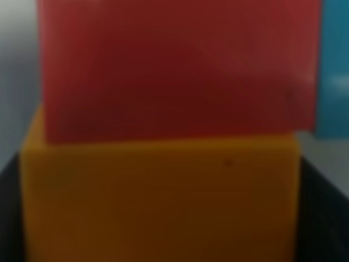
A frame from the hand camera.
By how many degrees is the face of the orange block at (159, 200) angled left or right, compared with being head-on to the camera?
6 degrees right.
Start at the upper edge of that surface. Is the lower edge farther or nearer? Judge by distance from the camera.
Farther.
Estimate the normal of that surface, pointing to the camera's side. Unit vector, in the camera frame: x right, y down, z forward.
x=0.11, y=0.35, z=-0.93
